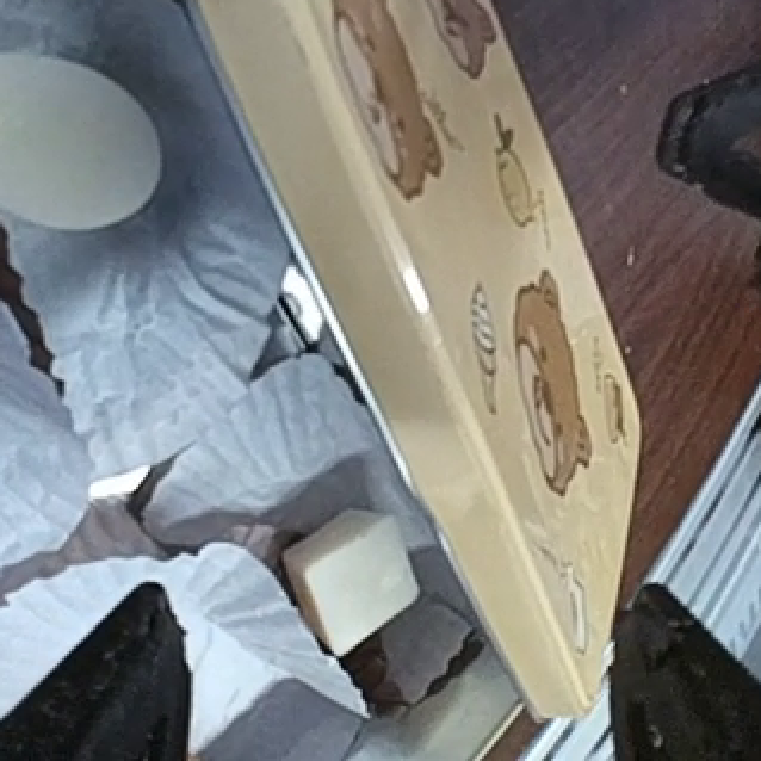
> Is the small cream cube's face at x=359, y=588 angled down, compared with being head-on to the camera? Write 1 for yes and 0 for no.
1
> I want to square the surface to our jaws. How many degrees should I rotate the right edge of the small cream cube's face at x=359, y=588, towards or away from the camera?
Turn it towards the camera by 41°
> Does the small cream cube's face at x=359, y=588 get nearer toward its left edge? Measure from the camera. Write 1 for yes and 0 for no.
1
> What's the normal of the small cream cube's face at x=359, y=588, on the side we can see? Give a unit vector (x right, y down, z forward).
x=0.64, y=0.10, z=-0.76
